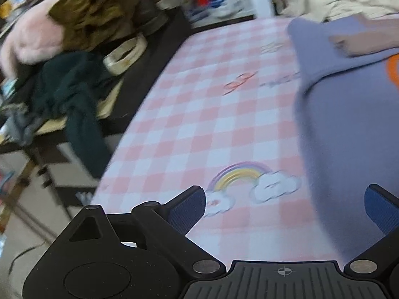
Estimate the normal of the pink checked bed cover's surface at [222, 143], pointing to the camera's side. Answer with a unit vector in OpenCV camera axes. [-0.39, -0.66, -0.65]
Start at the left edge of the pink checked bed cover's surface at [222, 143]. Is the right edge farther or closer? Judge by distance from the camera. Closer.
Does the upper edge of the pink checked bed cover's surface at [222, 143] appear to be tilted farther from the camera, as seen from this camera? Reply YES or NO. YES
